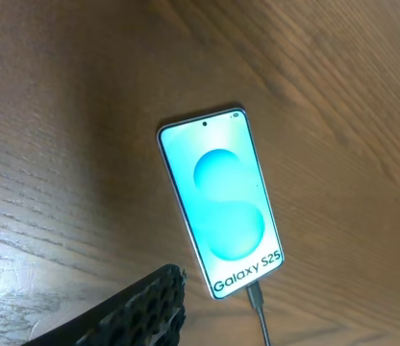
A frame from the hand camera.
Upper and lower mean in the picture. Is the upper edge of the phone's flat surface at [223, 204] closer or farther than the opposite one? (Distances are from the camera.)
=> Closer.
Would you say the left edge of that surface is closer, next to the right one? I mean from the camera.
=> Yes.
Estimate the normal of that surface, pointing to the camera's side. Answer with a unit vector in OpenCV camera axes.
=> x=0.28, y=0.11, z=-0.95
